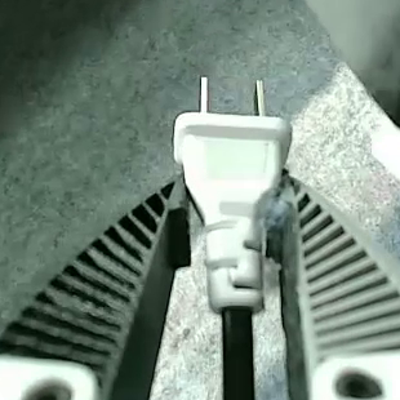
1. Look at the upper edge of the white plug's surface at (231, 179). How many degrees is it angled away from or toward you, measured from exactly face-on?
26 degrees away from me.
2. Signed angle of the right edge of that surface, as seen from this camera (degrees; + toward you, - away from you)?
3
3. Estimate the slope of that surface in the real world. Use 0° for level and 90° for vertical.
4 degrees.
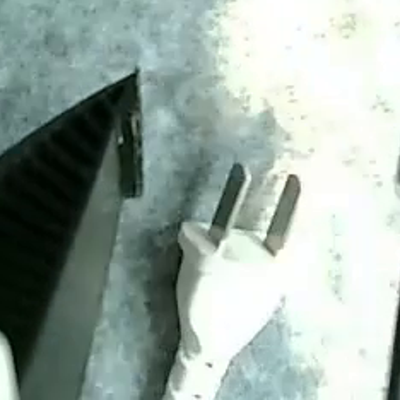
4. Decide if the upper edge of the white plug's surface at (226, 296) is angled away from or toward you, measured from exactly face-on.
Toward me.
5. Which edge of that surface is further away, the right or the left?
The right edge.
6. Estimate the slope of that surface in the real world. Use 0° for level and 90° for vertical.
12 degrees.
